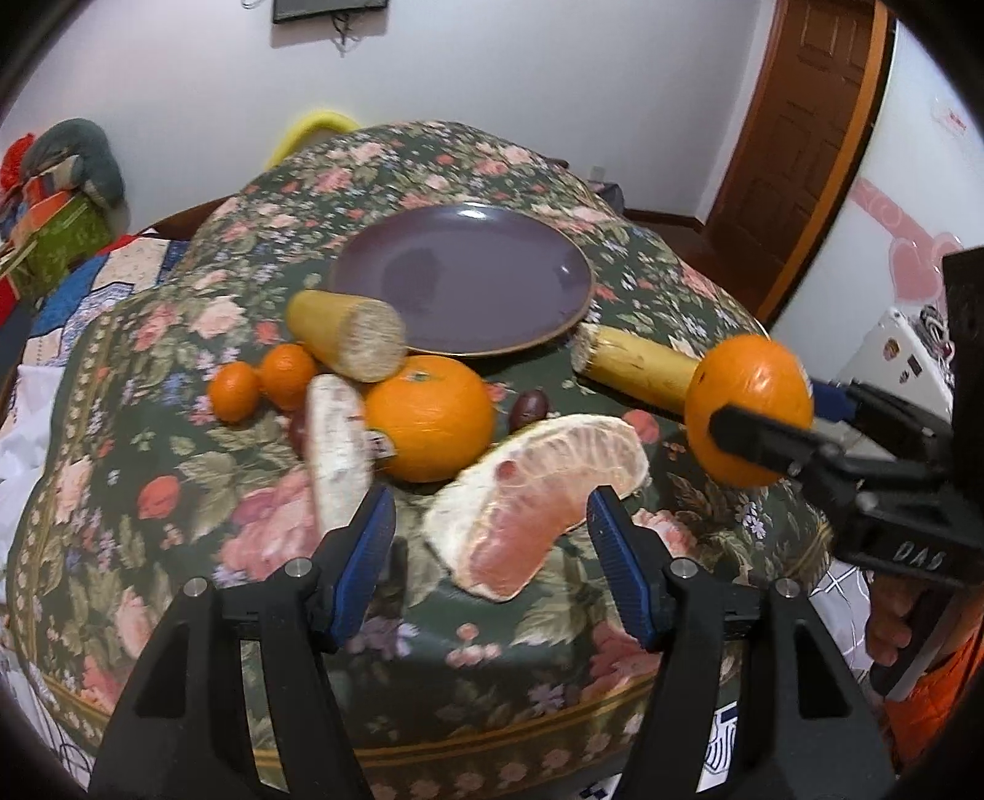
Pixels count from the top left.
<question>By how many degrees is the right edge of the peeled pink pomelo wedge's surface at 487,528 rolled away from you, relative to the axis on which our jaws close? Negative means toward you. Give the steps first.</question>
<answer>Normal (right, down, forward): [0.29, -0.36, -0.88]
Line between the fingertips: [1.00, 0.01, 0.01]
Result: 16</answer>
